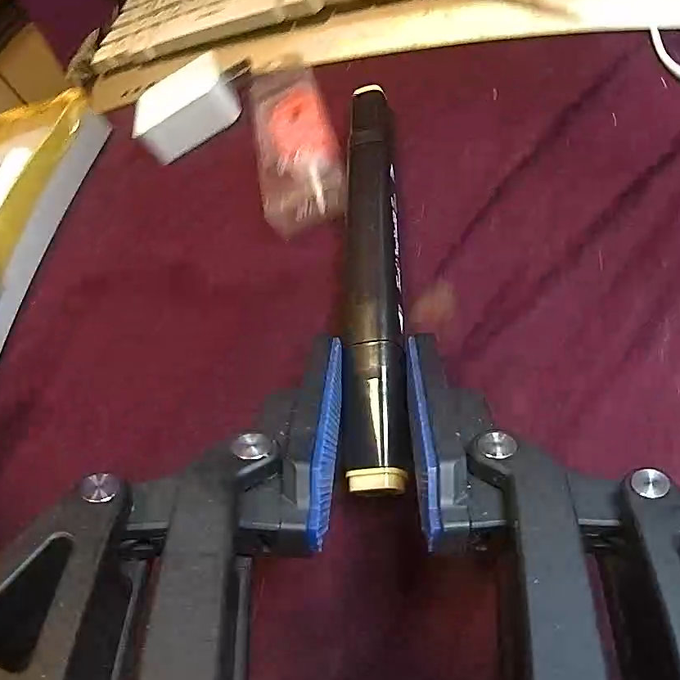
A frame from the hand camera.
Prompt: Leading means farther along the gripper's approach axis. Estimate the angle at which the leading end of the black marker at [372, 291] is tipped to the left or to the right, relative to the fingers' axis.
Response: 1 degree left

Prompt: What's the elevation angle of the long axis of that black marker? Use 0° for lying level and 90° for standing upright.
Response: 3 degrees

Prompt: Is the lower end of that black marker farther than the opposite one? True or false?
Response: false

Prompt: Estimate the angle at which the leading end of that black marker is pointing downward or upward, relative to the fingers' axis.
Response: 33 degrees up

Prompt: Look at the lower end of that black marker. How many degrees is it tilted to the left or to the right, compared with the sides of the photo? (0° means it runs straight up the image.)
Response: 1 degree right

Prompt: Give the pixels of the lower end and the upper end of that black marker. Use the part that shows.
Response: [375, 495] and [370, 86]

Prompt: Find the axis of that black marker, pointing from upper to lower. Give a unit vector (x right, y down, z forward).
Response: (-0.03, 0.88, -0.48)

